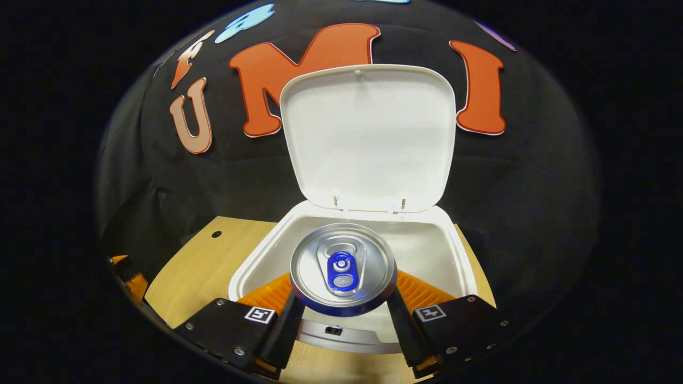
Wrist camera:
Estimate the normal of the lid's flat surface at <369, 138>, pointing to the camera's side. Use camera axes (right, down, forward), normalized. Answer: x=-0.23, y=0.56, z=-0.79
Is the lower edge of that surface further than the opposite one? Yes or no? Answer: yes
